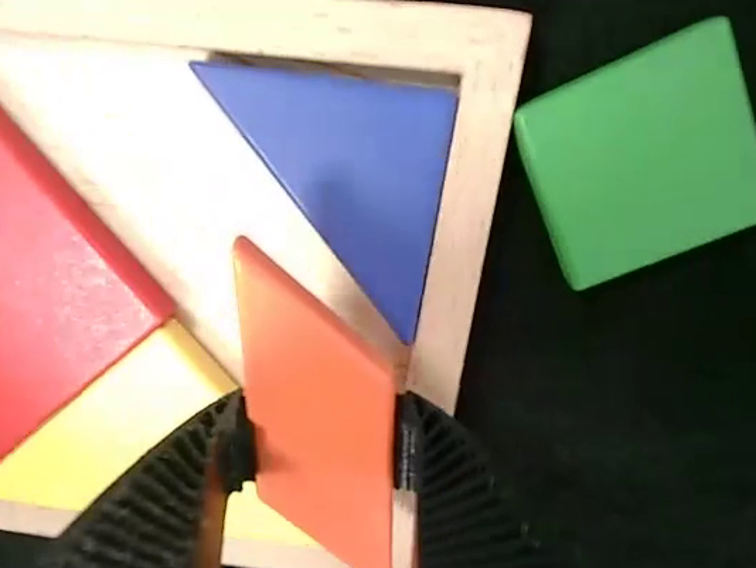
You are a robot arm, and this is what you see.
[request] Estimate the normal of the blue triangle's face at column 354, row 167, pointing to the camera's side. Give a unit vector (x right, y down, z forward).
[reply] x=-0.04, y=0.29, z=-0.96
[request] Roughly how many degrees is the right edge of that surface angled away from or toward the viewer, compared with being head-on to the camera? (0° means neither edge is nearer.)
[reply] 4 deg toward the viewer
